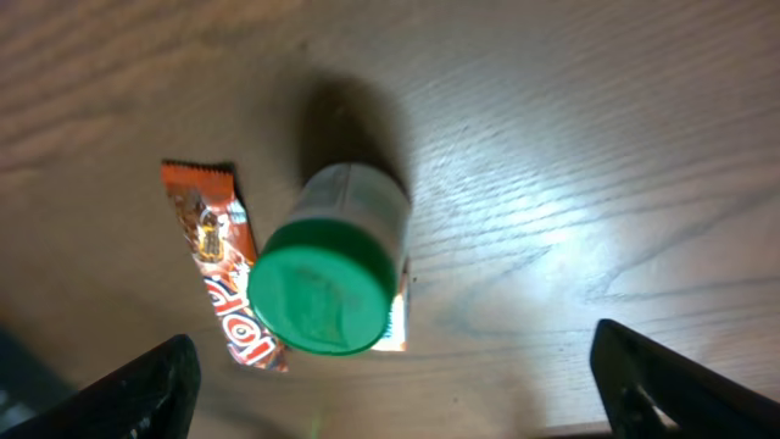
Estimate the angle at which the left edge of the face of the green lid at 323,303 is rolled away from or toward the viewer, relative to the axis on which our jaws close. 9 deg away
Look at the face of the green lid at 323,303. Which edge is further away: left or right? Left
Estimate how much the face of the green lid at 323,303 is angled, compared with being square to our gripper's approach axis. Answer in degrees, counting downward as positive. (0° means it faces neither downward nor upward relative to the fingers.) 3
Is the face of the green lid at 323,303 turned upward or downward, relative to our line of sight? Down
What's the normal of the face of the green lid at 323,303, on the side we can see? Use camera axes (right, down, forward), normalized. x=-0.16, y=0.46, z=-0.87
